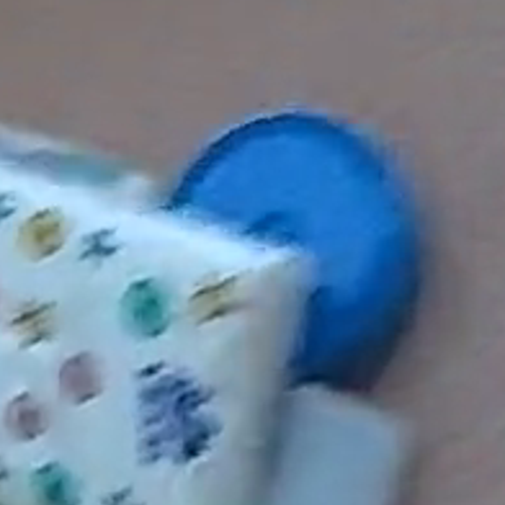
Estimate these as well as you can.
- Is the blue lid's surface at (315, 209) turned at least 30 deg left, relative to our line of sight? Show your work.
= Normal (right, down, forward): [-0.28, -0.44, -0.85]
Result: No
